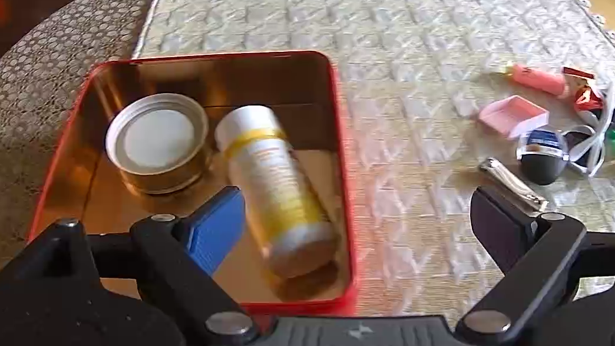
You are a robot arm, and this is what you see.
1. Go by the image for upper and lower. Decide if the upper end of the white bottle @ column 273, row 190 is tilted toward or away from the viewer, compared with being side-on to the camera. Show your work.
Ends: upper column 237, row 108; lower column 312, row 270
Axis, lower to upper (right, down, forward): x=-0.39, y=-0.73, z=0.56
Result: away
